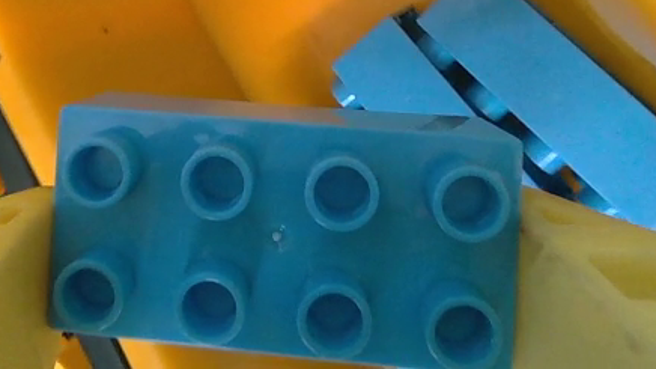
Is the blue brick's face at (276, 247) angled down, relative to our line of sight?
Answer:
yep
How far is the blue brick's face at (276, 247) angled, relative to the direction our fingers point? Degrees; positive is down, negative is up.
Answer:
-29
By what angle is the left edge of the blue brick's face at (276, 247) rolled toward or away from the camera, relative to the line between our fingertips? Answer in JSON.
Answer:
{"direction": "away", "degrees": 5}
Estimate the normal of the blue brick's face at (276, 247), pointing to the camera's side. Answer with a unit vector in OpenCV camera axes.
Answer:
x=0.01, y=0.25, z=-0.97
